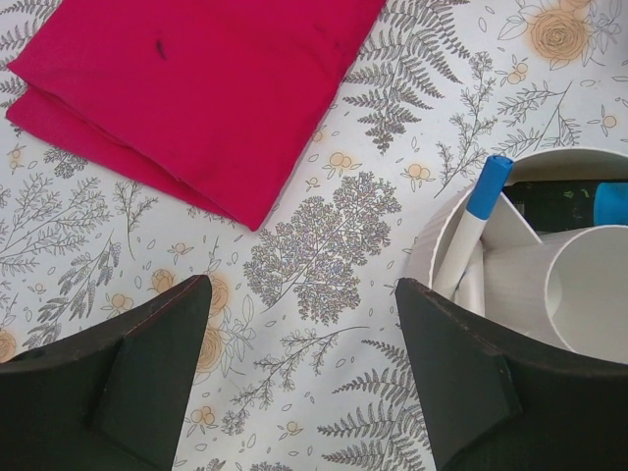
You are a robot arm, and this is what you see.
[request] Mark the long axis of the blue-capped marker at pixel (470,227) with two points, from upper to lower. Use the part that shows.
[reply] (502,156) and (440,295)
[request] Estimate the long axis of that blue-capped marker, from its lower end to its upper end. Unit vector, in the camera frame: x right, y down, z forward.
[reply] (0.17, -0.85, -0.50)
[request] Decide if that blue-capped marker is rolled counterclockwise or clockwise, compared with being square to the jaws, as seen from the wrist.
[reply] Clockwise
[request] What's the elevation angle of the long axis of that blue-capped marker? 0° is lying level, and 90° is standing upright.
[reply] 35°
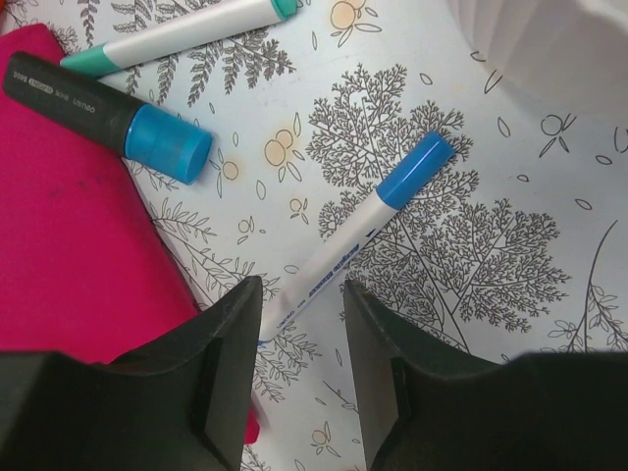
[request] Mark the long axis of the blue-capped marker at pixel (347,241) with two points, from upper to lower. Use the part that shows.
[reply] (443,139) and (254,338)
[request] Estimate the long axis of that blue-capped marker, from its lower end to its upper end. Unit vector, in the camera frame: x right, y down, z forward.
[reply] (0.58, -0.66, -0.48)
